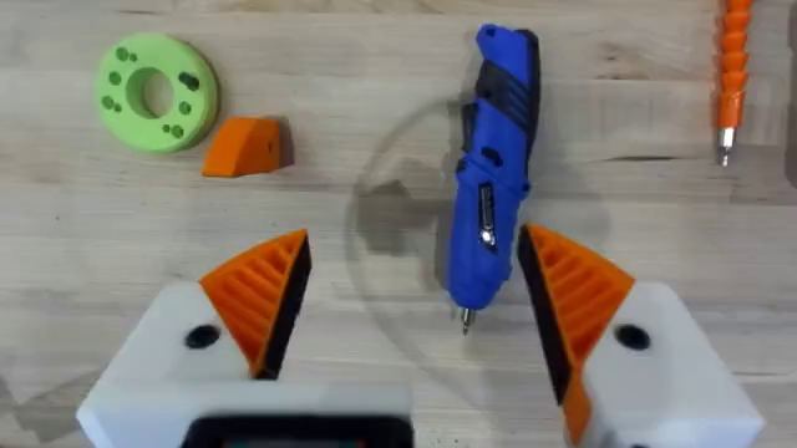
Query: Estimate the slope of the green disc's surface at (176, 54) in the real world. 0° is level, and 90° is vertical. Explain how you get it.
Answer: Normal (right, down, forward): (-0.06, 0.17, -0.98)
Up: (-0.07, 0.17, -0.98)
Result: 0 degrees
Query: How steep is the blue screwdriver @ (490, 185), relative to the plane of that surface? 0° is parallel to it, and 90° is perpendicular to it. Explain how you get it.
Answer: Ends: lower (466, 334); upper (516, 26)
Axis, upper to lower (right, down, forward): (-0.14, 0.98, 0.12)
Other normal: (-0.06, 0.17, -0.98)
Result: 3 degrees
